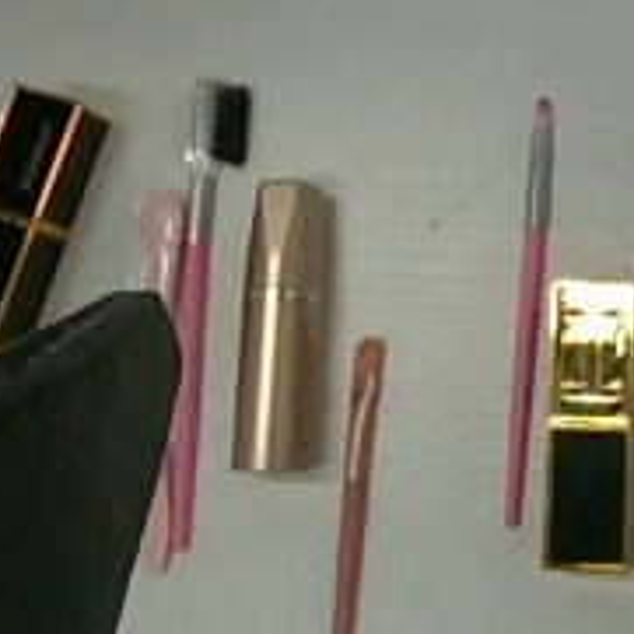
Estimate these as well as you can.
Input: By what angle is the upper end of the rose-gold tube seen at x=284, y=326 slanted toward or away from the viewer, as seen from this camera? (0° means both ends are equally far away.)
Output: 5° away
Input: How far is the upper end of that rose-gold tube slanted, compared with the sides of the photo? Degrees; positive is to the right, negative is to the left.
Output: 4
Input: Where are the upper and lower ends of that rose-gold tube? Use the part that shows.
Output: x=295, y=182 and x=273, y=475
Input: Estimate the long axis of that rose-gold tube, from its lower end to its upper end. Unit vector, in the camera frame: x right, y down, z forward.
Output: (0.06, -0.99, 0.10)
